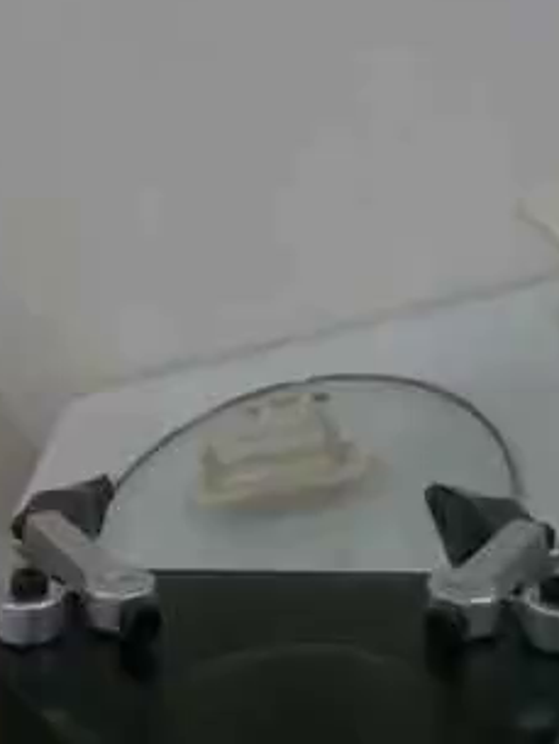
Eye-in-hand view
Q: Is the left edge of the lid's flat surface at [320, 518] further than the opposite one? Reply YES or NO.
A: YES
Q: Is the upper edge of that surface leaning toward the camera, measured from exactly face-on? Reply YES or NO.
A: NO
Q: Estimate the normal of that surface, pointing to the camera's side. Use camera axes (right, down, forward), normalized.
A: [-0.27, -0.82, -0.50]
